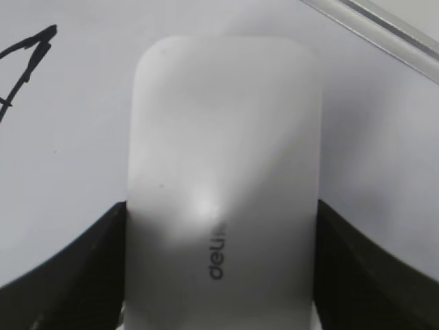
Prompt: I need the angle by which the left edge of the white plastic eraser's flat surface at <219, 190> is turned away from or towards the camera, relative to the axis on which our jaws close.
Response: away by 2°

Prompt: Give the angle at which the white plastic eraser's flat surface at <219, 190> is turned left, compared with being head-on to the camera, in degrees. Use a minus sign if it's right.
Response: 1

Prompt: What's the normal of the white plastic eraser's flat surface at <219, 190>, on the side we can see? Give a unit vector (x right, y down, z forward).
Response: (-0.02, 0.00, -1.00)

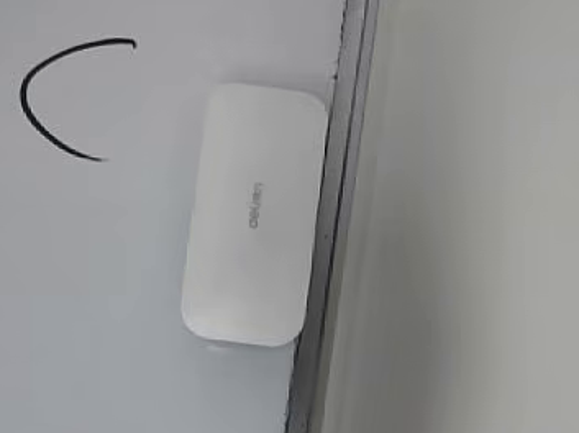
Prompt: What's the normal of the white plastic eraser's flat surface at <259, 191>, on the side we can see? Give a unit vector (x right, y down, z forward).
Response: (-0.04, -0.38, -0.92)

